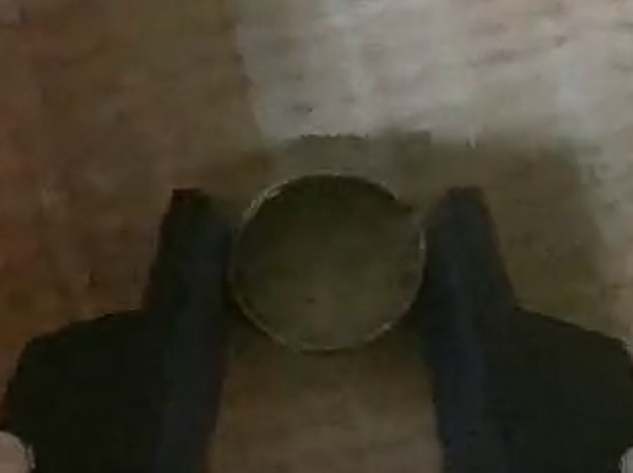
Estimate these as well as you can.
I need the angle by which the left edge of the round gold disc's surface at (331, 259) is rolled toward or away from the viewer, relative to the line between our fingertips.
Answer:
toward the viewer by 2 degrees
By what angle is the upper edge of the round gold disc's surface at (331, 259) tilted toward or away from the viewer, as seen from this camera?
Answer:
toward the viewer by 2 degrees
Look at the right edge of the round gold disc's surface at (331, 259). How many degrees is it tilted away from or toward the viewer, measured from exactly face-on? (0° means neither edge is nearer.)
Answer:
away from the viewer by 3 degrees
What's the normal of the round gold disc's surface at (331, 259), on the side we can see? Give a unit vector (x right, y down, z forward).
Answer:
(0.04, 0.01, -1.00)
